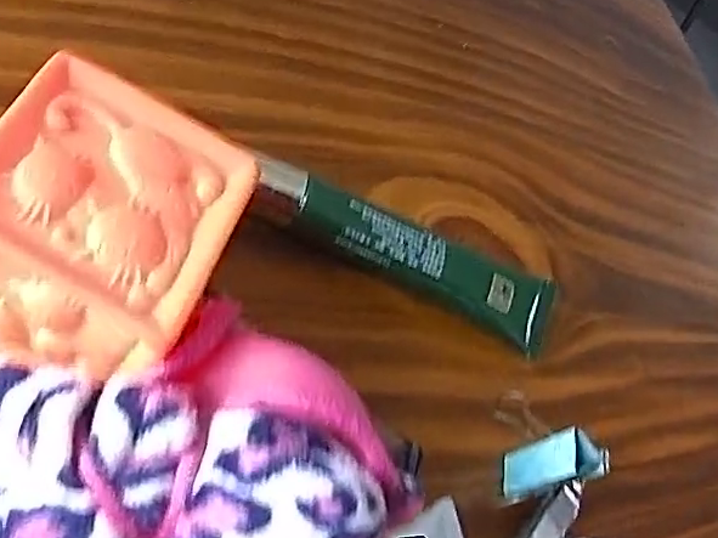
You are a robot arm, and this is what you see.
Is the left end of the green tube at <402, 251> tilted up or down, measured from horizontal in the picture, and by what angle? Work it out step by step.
Ends: left <250, 180>; right <551, 328>
Result: Up by 26 degrees
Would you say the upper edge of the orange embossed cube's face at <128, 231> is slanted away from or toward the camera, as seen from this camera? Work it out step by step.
Normal (right, down, forward): x=0.50, y=-0.45, z=-0.74
Result: Away
